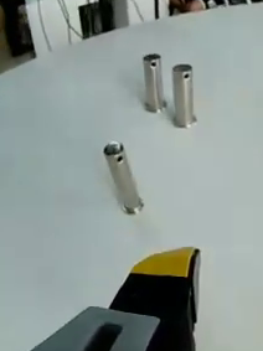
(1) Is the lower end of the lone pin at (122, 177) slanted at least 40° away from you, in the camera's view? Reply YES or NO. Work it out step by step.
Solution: Ends: lower (135, 213); upper (111, 141)
Axis, upper to lower (right, down, forward): x=0.19, y=0.65, z=0.73
Result: YES
